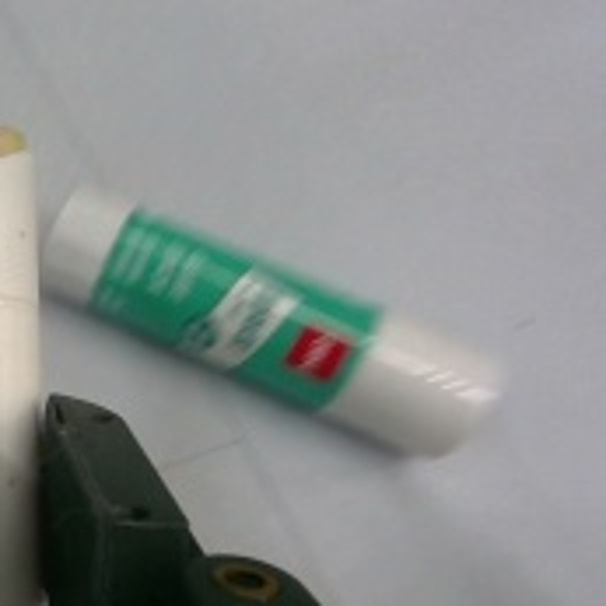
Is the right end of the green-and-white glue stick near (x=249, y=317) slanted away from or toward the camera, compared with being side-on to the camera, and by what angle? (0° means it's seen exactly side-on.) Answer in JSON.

{"direction": "away", "degrees": 5}

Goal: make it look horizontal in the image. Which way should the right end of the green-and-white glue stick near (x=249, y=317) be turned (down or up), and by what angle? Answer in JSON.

{"turn": "up", "degrees": 25}

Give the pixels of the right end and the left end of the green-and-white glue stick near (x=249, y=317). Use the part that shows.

(x=479, y=423) and (x=53, y=227)

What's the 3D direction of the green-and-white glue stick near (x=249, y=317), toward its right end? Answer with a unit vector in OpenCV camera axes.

x=0.88, y=0.45, z=0.12

